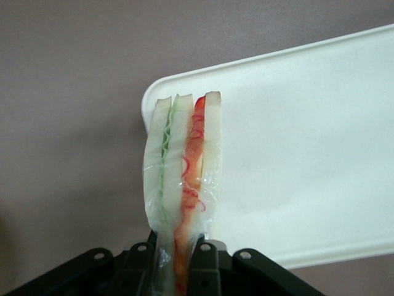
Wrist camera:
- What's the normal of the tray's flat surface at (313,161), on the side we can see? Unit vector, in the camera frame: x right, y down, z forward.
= (-0.03, 0.27, -0.96)
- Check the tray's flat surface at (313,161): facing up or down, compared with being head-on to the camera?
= down
